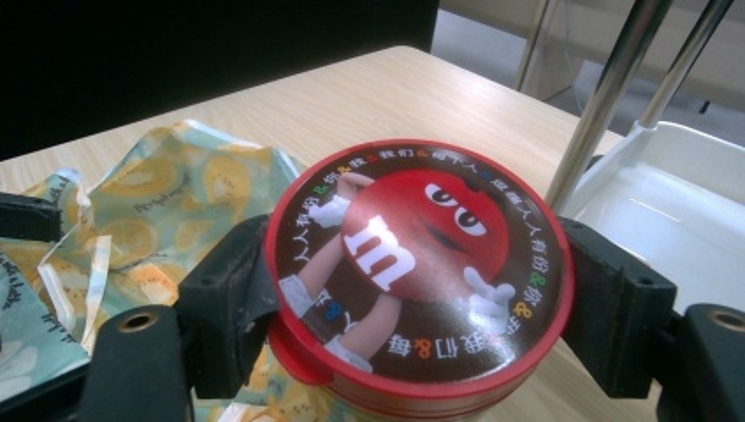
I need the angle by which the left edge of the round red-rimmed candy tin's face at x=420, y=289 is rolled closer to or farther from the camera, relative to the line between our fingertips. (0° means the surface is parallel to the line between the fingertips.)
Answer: Closer to the camera by 1 degree
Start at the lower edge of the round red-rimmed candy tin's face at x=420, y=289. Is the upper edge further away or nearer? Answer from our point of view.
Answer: Further away
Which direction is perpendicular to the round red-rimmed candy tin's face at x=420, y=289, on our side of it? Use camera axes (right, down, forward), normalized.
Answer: x=0.02, y=-0.62, z=-0.78
